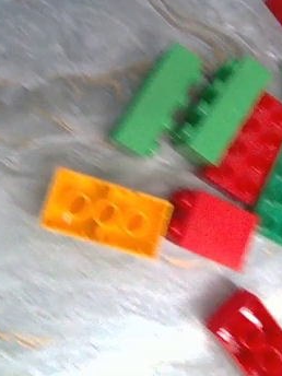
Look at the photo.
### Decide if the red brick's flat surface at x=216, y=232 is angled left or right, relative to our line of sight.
Right.

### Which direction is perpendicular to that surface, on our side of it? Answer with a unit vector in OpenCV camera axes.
[0.24, 0.07, -0.97]

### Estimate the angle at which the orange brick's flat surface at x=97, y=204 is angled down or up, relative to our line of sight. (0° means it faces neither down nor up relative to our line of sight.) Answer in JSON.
{"direction": "down", "degrees": 7}

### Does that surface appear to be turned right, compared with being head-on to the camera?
Yes.

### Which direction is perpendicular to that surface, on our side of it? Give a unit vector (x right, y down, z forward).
[0.24, 0.09, -0.97]

